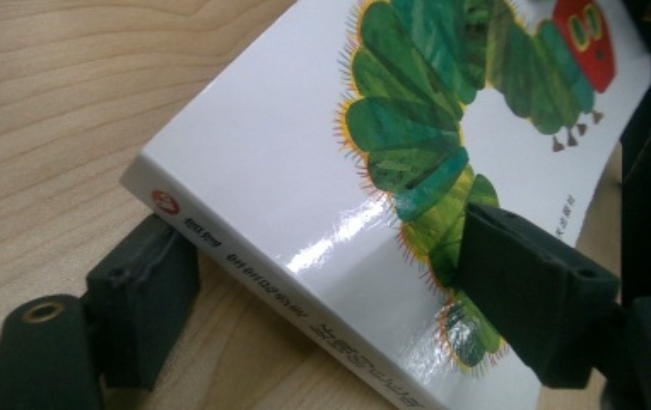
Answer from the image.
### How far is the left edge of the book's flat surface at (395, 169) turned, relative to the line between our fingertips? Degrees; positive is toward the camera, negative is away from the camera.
25

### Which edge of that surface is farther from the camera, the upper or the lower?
The upper edge.

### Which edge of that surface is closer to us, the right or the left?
The left edge.

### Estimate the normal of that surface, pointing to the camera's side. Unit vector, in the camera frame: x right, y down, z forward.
(0.50, -0.19, -0.84)

